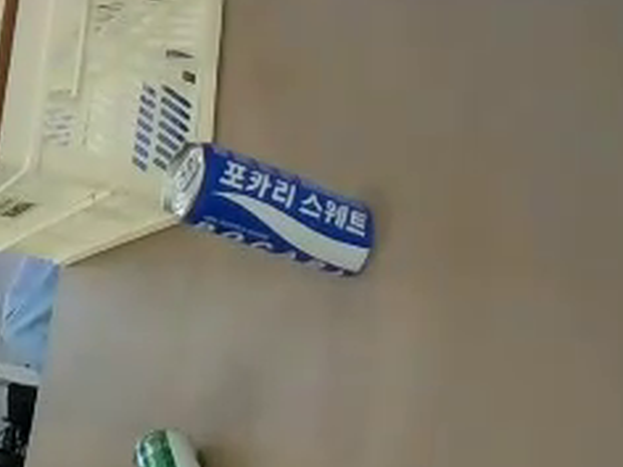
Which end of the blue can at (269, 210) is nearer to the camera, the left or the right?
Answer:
Left
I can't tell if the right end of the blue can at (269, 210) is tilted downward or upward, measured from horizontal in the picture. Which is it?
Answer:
Down
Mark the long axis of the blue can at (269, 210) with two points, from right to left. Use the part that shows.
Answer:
(371, 248) and (166, 175)
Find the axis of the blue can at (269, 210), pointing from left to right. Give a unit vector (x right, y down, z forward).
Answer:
x=0.84, y=0.28, z=0.46
